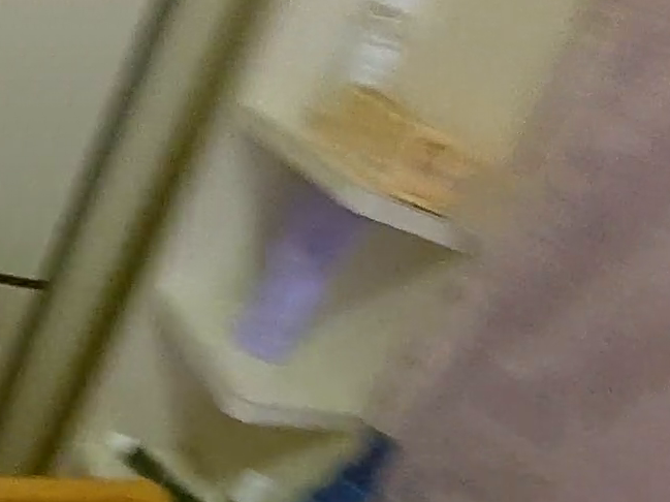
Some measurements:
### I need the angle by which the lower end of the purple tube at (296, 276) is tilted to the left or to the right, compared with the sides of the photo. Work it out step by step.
Ends: lower (258, 358); upper (332, 194)
Result: Left by 24°

